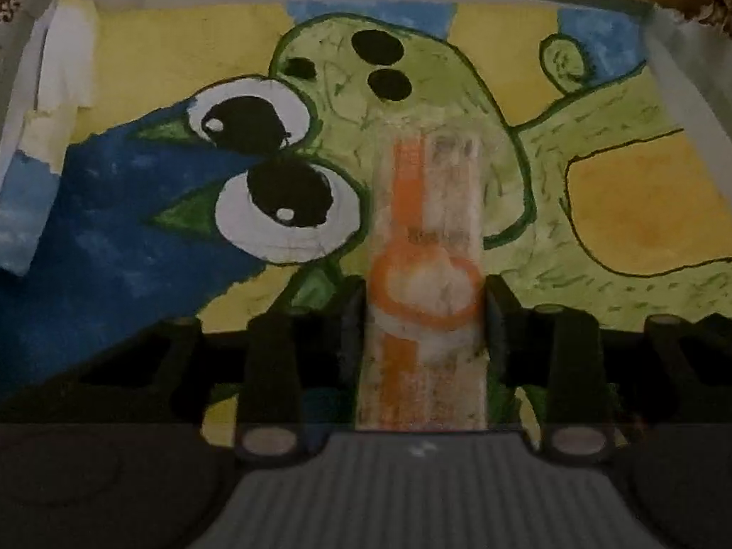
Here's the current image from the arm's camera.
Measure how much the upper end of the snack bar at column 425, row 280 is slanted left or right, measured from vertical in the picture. 4 deg right
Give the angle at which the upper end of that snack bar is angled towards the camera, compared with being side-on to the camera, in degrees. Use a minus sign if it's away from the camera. -18
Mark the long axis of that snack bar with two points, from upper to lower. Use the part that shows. column 435, row 126 and column 414, row 434
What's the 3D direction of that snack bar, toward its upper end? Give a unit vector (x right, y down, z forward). x=0.11, y=-0.95, z=0.29
